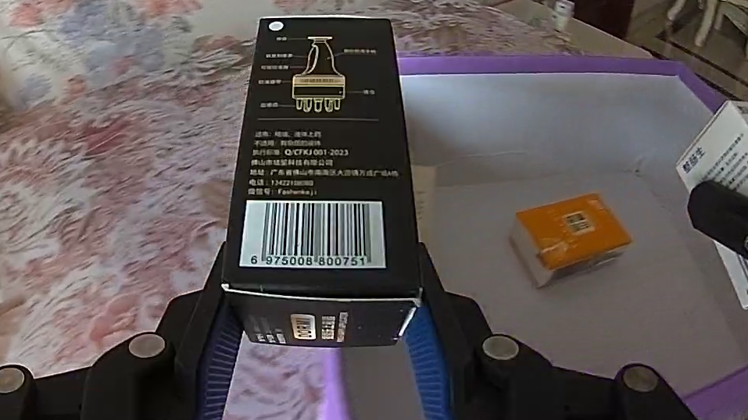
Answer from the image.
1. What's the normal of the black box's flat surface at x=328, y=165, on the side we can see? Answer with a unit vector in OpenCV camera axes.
(0.08, -0.50, -0.86)
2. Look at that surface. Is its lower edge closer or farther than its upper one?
Closer
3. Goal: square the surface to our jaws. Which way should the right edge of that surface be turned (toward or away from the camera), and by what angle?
Turn it 1 degree away from the camera
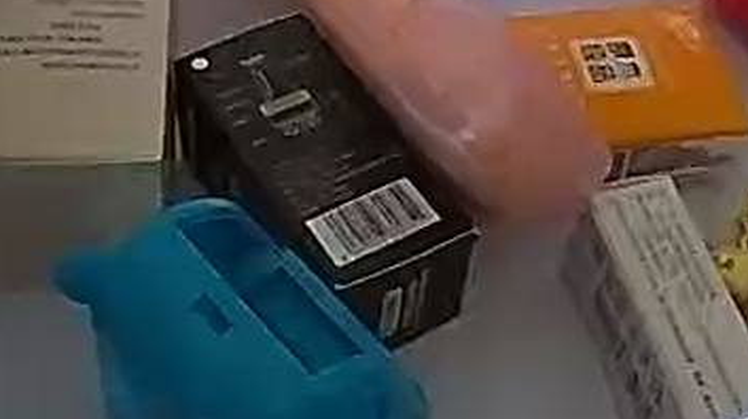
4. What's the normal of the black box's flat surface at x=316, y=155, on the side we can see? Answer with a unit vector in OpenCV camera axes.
(0.06, -0.62, -0.78)
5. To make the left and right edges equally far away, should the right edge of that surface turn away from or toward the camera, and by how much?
Turn it 2 degrees toward the camera
